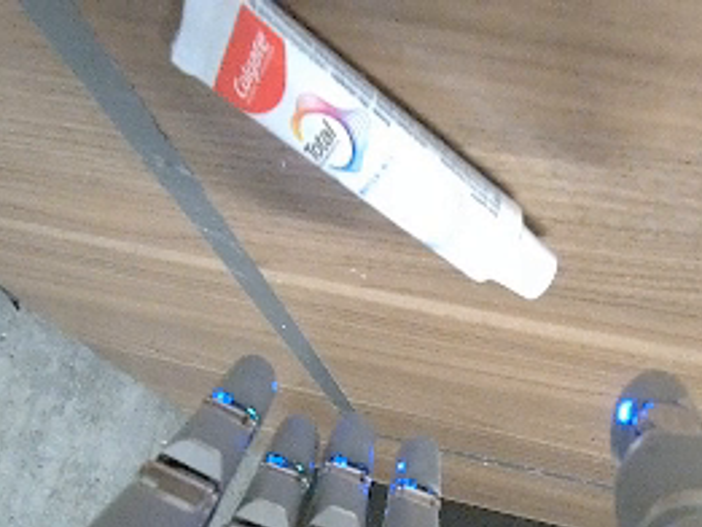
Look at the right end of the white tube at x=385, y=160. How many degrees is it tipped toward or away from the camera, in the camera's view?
10 degrees away
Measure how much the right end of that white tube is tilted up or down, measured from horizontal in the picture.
36 degrees down
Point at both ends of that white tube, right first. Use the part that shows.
x=550, y=282 and x=182, y=10
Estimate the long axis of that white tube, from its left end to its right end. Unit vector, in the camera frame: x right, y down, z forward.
x=0.87, y=0.47, z=0.18
